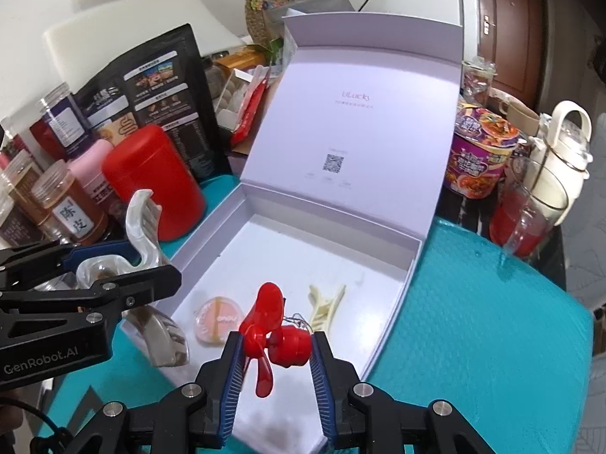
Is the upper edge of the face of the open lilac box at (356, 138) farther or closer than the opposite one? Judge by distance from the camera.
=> farther
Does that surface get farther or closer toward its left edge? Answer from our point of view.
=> farther
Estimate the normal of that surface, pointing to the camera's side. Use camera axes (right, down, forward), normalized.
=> [-0.39, -0.16, -0.91]
